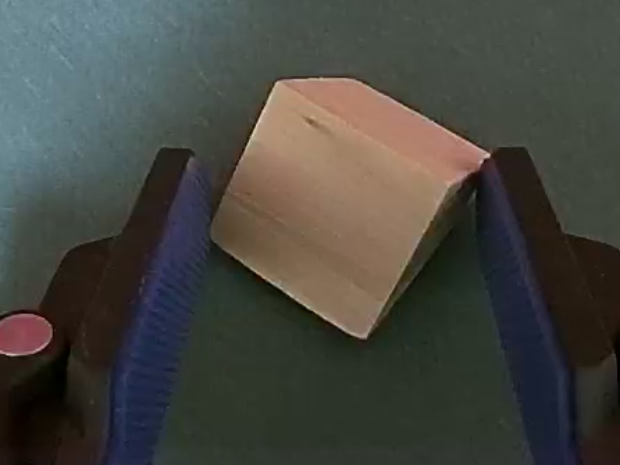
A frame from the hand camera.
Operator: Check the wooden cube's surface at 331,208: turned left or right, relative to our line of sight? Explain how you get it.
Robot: Normal (right, down, forward): (-0.39, 0.35, -0.85)
Result: Left
